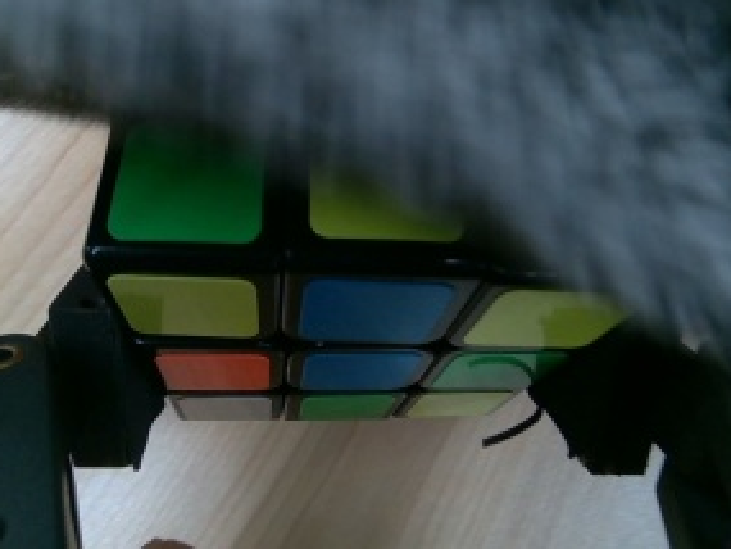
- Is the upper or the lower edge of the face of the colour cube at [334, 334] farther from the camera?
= Lower
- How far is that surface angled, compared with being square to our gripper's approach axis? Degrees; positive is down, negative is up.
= 37
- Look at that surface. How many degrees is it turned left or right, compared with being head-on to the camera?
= Right by 4°
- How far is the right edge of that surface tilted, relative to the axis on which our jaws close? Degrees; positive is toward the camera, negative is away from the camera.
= 1
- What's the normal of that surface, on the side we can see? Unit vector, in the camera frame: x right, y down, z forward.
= [0.07, 0.86, -0.51]
